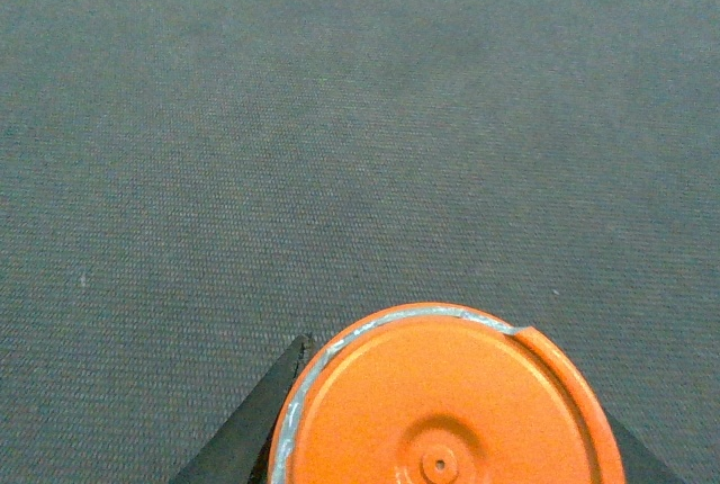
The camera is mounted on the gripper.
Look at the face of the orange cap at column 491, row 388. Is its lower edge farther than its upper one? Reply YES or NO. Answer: NO
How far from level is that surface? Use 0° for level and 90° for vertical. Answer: 1°
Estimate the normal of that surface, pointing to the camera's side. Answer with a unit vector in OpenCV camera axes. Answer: (0.01, -0.50, -0.86)
